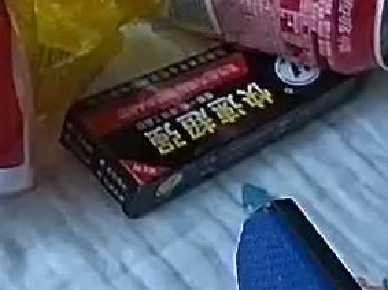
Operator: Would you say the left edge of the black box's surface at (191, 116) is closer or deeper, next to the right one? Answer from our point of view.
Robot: Closer
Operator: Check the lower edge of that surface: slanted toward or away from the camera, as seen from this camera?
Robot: Toward
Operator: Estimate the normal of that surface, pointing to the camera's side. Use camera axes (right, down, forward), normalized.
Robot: (0.19, -0.70, -0.69)
